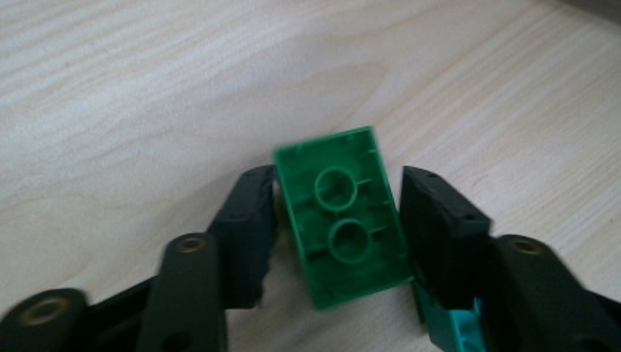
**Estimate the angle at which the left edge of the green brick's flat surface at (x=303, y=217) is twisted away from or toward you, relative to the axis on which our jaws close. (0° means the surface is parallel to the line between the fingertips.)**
toward by 2°

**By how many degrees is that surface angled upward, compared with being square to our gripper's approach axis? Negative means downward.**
28

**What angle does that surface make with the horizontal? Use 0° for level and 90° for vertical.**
7°

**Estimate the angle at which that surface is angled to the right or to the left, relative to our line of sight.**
right by 1°

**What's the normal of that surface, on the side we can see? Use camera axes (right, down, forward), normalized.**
(0.03, -0.18, -0.98)

